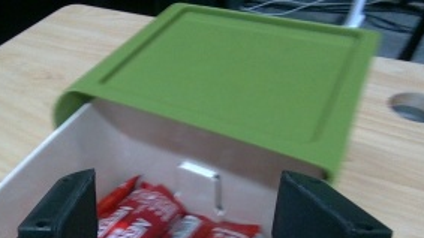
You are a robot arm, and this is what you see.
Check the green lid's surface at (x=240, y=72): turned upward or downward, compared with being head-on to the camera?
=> Up.
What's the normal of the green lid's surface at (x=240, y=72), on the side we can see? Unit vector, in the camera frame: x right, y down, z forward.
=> (0.03, -0.78, -0.62)
